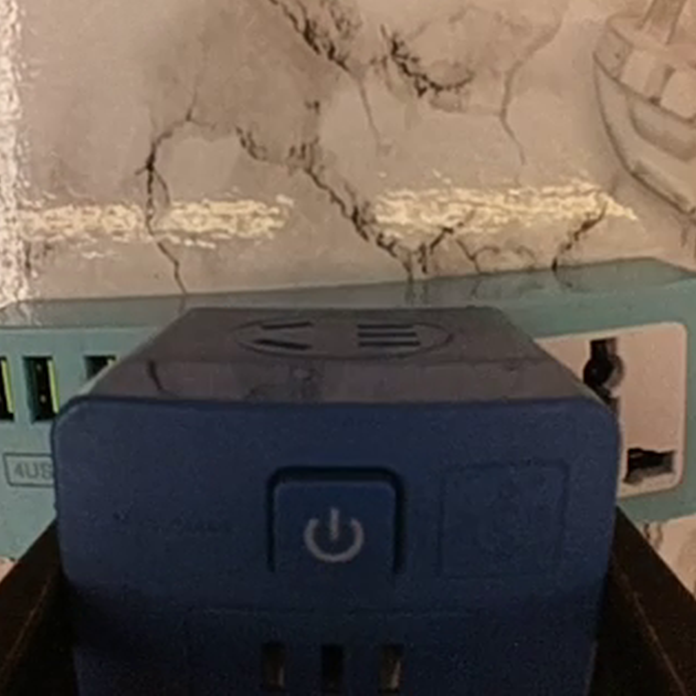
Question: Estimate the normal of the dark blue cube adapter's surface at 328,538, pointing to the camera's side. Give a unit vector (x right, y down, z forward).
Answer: [0.00, 0.23, -0.97]

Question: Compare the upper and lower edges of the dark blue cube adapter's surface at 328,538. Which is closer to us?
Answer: Upper

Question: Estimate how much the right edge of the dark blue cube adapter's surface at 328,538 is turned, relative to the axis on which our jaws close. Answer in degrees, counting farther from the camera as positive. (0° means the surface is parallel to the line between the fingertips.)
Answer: -3

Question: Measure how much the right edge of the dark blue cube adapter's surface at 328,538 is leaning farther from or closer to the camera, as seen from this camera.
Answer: Closer by 2°

